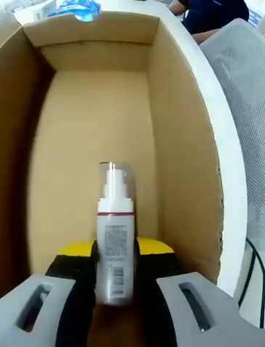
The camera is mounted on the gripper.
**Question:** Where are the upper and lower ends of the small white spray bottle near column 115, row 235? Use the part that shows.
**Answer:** column 116, row 162 and column 113, row 305

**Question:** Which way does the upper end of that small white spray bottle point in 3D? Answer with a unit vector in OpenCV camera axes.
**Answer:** [-0.02, -0.91, 0.42]

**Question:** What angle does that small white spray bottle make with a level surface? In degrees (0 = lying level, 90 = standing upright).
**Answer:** 12°

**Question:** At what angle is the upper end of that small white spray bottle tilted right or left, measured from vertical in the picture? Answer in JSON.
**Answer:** {"direction": "right", "degrees": 1}

